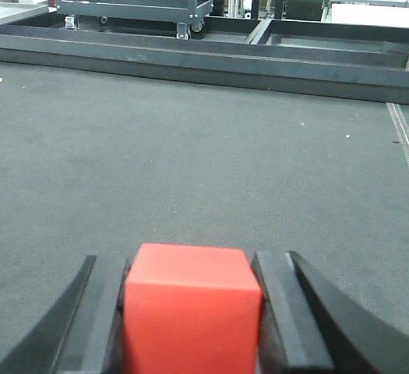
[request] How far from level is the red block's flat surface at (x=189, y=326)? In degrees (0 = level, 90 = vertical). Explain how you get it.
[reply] Normal (right, down, forward): [0.06, 0.18, -0.98]
Up: [0.03, -0.82, -0.58]
Result: 65 deg
